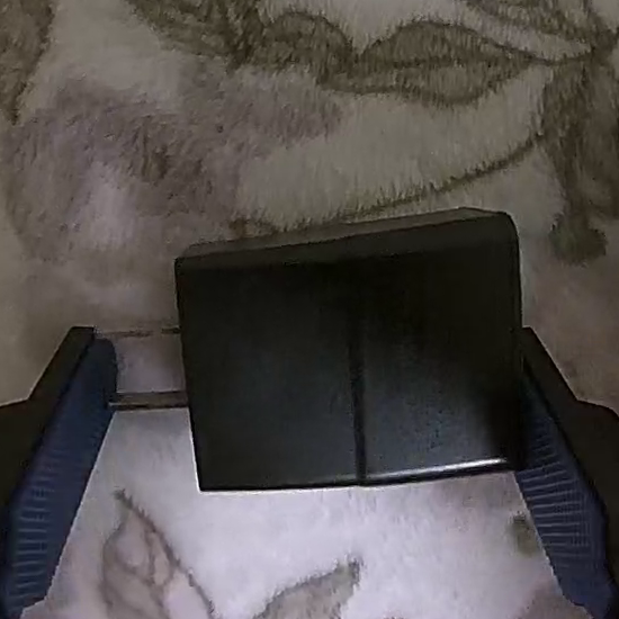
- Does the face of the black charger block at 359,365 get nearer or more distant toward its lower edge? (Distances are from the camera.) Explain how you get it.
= Normal (right, down, forward): (0.01, 0.28, -0.96)
Result: More distant
